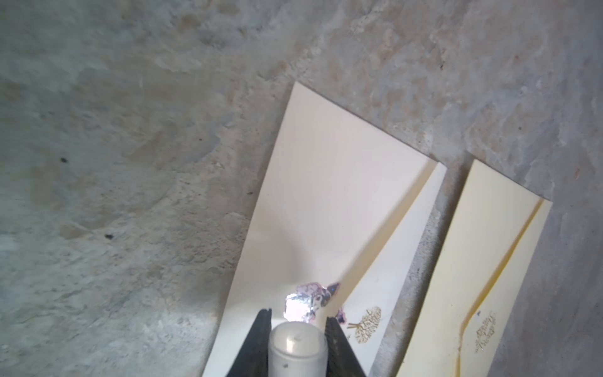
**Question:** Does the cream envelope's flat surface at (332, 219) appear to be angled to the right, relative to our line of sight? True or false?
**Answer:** true

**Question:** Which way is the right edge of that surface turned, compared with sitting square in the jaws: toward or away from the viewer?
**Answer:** away from the viewer

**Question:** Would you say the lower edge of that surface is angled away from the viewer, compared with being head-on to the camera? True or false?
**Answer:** true

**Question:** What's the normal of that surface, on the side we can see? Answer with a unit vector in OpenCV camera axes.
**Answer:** [0.33, 0.12, -0.94]

